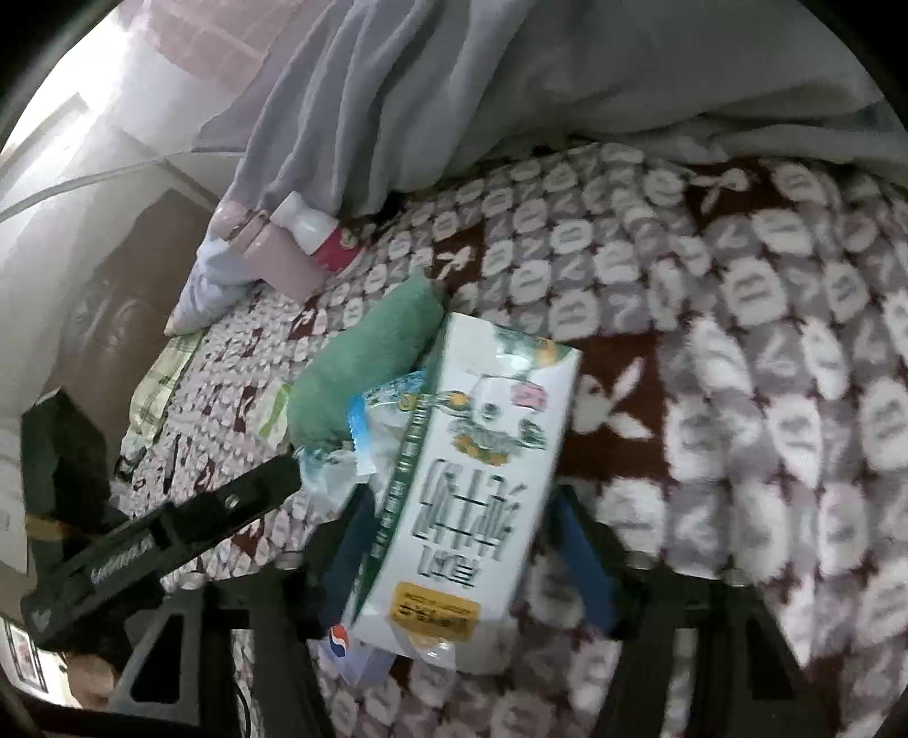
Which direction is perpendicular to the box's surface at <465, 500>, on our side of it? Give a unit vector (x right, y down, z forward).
(0.04, -0.29, -0.96)
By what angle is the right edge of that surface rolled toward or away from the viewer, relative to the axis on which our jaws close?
Away by 2°
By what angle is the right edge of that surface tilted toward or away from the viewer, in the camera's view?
Away by 4°
